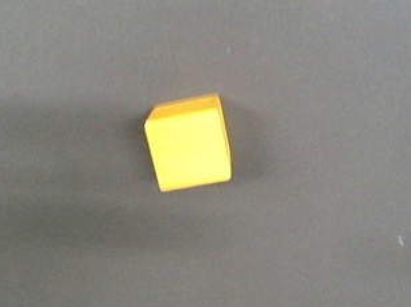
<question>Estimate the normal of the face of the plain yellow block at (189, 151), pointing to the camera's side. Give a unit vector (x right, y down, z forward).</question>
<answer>(0.01, 0.28, -0.96)</answer>
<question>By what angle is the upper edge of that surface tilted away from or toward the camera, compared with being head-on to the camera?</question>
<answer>toward the camera by 16 degrees</answer>
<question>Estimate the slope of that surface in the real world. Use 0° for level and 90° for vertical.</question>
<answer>2 degrees</answer>
